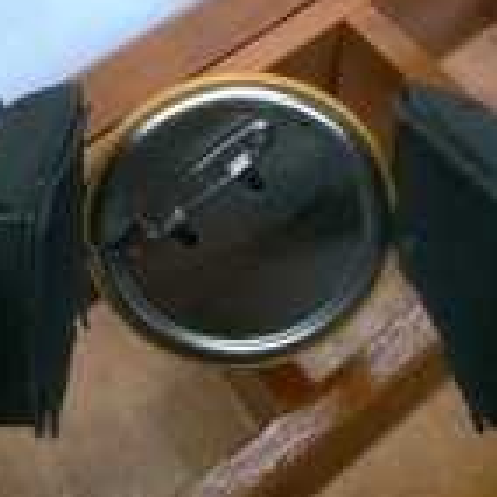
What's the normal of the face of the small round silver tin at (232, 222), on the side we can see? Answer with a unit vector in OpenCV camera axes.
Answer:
[0.09, 0.22, -0.97]
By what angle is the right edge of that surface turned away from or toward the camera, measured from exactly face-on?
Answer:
4 deg away
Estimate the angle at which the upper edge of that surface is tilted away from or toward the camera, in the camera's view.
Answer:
11 deg toward
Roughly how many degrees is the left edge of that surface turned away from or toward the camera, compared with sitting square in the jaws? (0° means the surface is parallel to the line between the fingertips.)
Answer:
1 deg away
